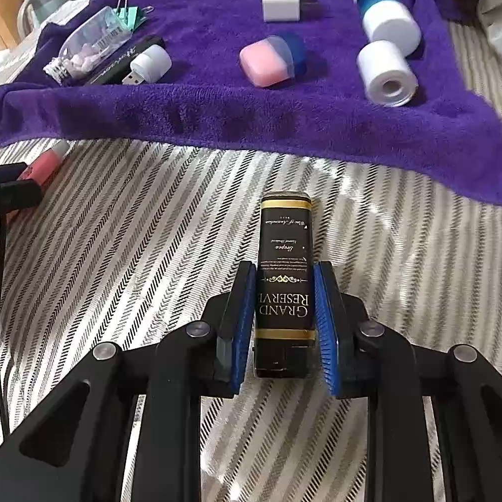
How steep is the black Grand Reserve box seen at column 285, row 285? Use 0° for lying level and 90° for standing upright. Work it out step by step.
Ends: upper column 290, row 192; lower column 280, row 378
Axis, lower to upper (right, down, forward): x=0.10, y=-0.94, z=0.34
Up: x=-0.14, y=-0.33, z=-0.93
Result: 1 degree.
